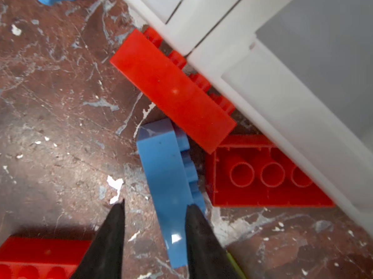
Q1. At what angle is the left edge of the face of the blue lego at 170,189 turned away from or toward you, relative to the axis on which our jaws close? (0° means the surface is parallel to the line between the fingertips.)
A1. 3 degrees away

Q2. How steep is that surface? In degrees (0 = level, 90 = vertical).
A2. 0 degrees

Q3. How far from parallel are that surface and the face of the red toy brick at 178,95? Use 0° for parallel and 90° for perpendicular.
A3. 1 degree

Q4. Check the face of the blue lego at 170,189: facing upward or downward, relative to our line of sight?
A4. down

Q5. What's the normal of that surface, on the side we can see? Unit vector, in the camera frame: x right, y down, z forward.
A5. (0.12, 0.29, -0.95)

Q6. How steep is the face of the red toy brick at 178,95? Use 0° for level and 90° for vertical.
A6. 1 degree

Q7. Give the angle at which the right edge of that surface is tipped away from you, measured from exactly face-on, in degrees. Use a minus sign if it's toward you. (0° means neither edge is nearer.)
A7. 6

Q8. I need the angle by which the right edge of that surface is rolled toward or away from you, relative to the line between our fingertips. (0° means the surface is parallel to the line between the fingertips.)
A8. 1 degree toward

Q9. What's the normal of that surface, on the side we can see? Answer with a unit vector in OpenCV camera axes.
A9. (0.14, 0.28, -0.95)

